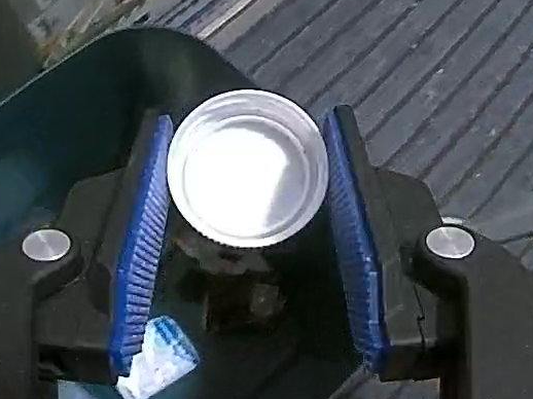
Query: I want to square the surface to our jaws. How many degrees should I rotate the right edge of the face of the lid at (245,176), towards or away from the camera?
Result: Turn it away from the camera by 8°.
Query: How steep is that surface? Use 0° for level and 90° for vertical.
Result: 11°.
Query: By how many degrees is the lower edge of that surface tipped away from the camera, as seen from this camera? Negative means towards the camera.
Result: -6
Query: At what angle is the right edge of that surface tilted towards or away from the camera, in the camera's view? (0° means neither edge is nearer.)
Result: Towards by 8°.
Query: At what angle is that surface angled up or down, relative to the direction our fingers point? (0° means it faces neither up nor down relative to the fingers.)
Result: Up by 41°.
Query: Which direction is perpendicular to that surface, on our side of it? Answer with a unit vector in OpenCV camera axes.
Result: (-0.11, -0.07, -0.99)
